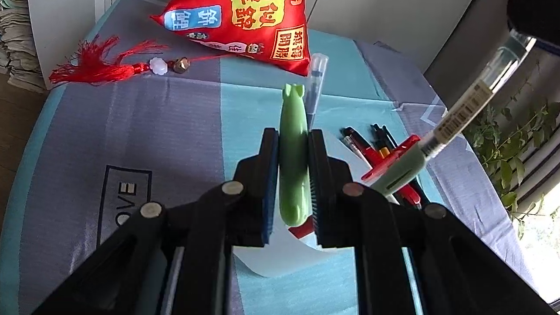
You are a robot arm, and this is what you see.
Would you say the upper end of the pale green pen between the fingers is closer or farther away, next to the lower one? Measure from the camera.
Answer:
Farther away.
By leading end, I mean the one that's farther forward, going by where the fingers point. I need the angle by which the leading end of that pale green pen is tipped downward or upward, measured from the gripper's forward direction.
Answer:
46 degrees up.
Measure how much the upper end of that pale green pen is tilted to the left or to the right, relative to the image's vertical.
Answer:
0 degrees.
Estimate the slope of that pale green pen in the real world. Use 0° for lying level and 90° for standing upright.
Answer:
22 degrees.
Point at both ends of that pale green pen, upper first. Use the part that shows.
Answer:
(x=293, y=83) and (x=294, y=227)
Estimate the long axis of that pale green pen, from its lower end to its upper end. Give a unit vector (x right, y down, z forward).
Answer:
(0.01, -0.98, 0.18)
